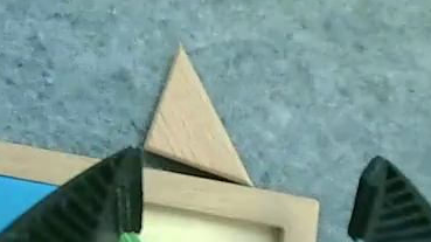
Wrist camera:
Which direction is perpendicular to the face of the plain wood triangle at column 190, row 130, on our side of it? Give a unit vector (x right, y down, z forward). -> x=0.15, y=-0.19, z=-0.97
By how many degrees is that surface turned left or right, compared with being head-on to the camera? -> 6 degrees right
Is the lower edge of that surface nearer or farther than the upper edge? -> nearer
